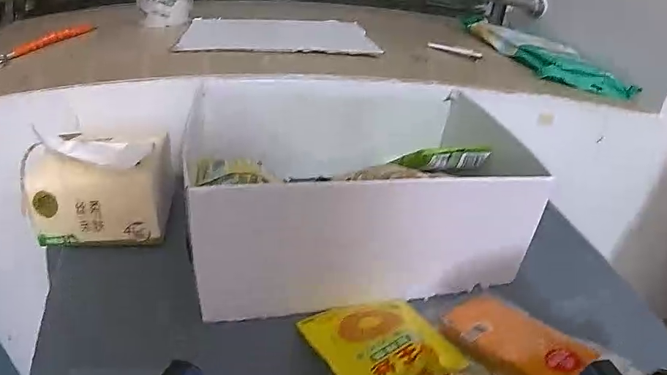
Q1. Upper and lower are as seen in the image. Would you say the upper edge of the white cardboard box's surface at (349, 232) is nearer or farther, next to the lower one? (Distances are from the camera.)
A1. nearer

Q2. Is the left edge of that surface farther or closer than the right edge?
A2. closer

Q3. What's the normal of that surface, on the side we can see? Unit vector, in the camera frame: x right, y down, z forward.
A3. x=0.23, y=0.52, z=-0.82

